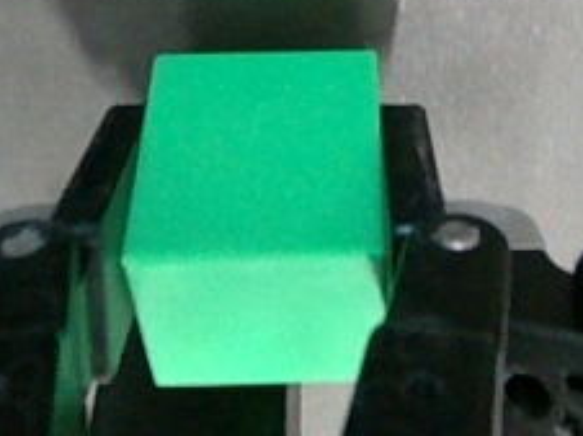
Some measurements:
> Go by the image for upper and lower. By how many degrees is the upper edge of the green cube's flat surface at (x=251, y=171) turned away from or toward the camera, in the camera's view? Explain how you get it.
Normal (right, down, forward): (-0.03, -0.54, -0.84)
Result: 35° away
